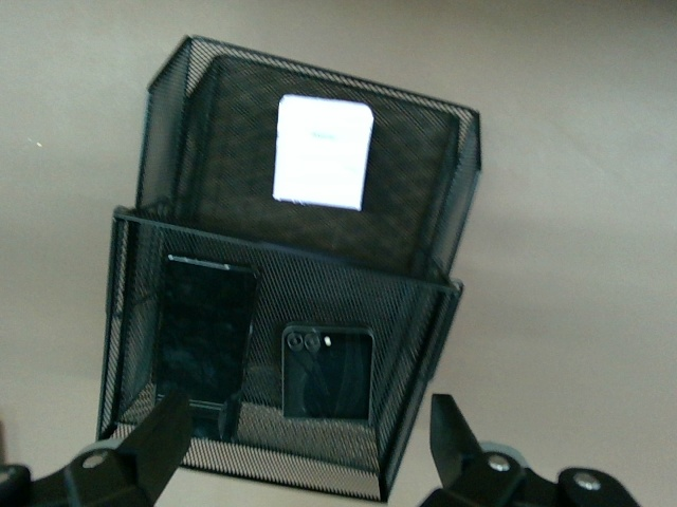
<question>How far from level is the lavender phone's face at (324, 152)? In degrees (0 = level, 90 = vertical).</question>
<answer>1 degree</answer>
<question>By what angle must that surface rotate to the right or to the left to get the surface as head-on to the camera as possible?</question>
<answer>turn it right by 3 degrees</answer>
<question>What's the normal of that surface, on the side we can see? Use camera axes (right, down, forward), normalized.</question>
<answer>[-0.02, 0.24, -0.97]</answer>
